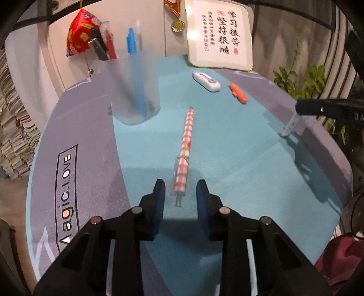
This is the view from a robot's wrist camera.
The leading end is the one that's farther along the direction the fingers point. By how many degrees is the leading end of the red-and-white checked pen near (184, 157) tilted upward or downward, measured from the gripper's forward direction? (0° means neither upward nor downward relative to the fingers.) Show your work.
Ends: upper (191, 107); lower (176, 206)
Axis, lower to upper (right, down, forward): [0.13, -0.77, 0.62]
Fingers: [-0.01, -0.26, 0.97]
Result: Up by 36°.
